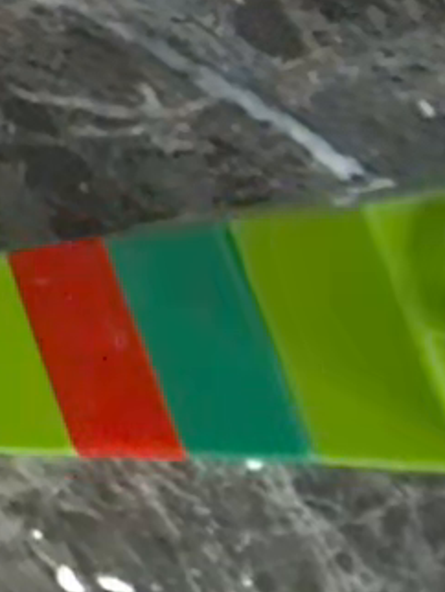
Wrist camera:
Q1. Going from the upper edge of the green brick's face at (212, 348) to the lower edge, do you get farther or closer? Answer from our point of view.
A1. Farther

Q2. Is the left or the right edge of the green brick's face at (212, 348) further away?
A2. Left

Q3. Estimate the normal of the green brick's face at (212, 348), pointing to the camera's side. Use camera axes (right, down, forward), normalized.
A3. (-0.58, 0.21, -0.78)

